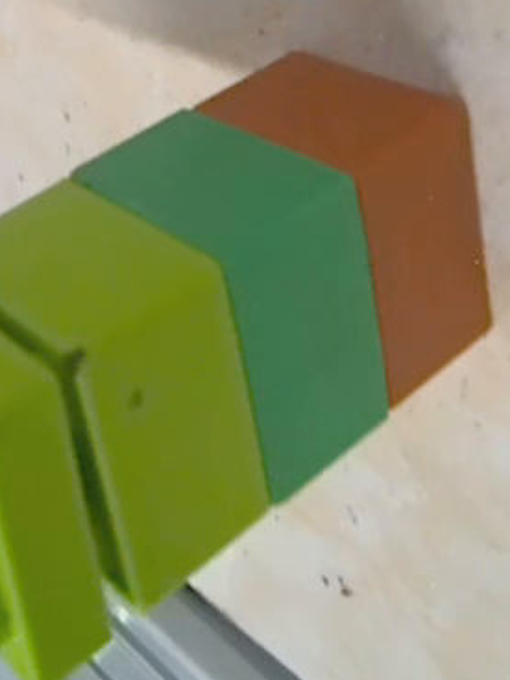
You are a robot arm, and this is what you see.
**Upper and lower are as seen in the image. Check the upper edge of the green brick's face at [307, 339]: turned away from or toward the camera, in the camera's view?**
toward the camera

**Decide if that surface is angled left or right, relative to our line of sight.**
right

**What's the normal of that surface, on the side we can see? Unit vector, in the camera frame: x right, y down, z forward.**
(0.64, 0.32, -0.70)

